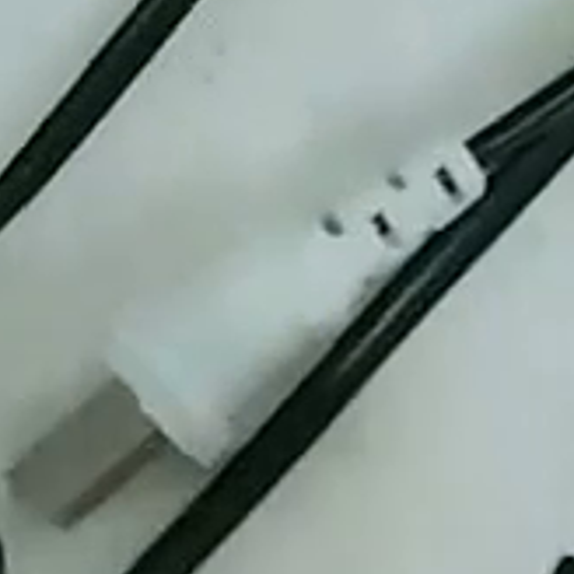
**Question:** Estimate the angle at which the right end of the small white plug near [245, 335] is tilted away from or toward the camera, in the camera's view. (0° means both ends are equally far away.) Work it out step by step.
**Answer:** Ends: right [472, 156]; left [25, 507]
Axis, left to right (right, down, forward): (0.78, -0.62, 0.06)
Result: 1° away from the camera

